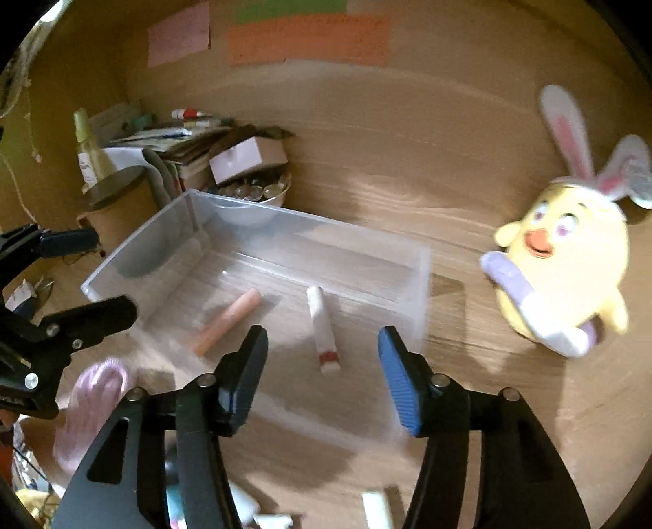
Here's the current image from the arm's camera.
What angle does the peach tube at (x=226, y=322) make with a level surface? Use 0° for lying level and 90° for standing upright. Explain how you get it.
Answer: Ends: left (x=192, y=351); right (x=260, y=293)
Axis, right to left (right, down, forward): (-0.68, 0.60, -0.41)
Up: (0.05, -0.71, -0.70)
Result: 10°
